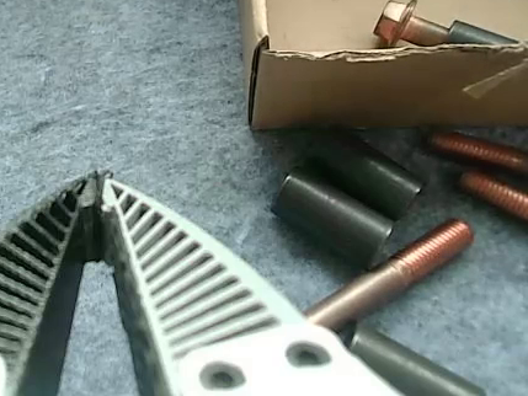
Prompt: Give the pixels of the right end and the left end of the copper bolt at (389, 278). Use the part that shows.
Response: (468, 225) and (313, 327)

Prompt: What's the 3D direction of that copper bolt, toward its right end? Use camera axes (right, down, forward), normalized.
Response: (0.81, -0.49, 0.33)

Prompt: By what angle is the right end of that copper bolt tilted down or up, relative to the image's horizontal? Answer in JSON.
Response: {"direction": "up", "degrees": 33}

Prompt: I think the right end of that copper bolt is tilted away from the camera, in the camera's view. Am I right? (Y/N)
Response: Y

